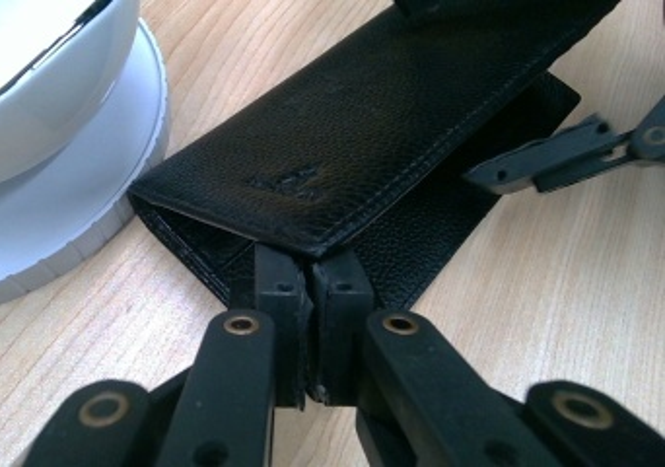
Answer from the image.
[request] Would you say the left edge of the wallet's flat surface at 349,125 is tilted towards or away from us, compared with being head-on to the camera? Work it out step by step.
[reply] Normal (right, down, forward): [-0.14, -0.69, -0.71]
Result: away from us
